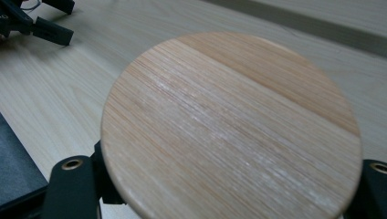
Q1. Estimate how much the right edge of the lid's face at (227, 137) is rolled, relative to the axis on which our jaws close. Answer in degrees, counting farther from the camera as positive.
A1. -1

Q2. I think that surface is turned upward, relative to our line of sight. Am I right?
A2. yes

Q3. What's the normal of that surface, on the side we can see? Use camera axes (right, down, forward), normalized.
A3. [-0.01, -0.55, -0.84]

